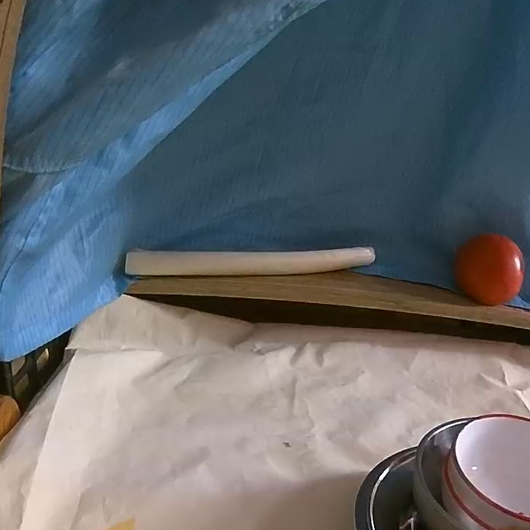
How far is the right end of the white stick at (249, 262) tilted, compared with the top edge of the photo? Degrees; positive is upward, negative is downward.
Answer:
1
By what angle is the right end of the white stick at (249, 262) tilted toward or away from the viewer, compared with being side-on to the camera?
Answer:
13 deg away from the viewer
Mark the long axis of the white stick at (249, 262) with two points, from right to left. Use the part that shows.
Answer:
(374, 263) and (125, 269)
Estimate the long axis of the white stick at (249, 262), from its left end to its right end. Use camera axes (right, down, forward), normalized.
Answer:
(0.97, 0.00, 0.23)
